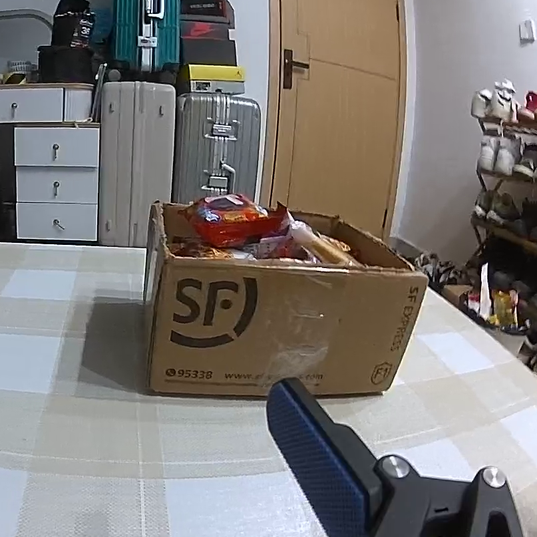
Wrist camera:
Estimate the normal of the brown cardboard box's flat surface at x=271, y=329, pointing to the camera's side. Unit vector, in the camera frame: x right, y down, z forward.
(0.24, 0.34, -0.91)

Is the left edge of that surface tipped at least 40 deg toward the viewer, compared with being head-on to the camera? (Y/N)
N

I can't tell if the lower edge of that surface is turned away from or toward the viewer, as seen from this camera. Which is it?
away

